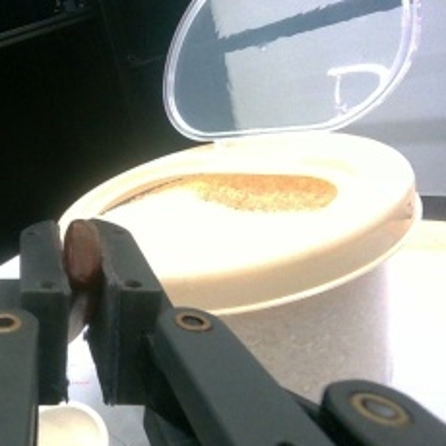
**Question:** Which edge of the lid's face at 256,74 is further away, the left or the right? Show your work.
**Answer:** Normal (right, down, forward): [-0.59, 0.06, -0.81]
Result: left

